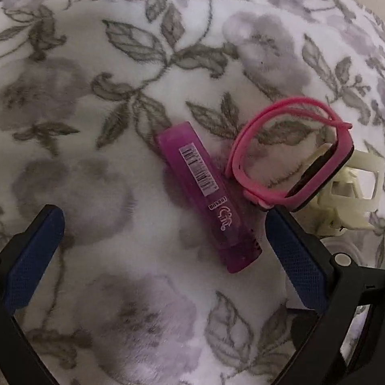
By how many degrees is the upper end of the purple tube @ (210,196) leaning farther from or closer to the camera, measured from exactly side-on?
closer by 3 deg
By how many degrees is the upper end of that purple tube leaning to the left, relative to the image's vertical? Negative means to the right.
28
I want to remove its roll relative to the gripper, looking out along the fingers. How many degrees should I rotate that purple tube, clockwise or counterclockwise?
turn it CW by 31 deg
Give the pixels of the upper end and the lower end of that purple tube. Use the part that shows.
(172,126) and (246,266)
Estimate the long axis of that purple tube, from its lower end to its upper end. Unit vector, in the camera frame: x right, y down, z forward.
x=-0.47, y=-0.88, z=0.00
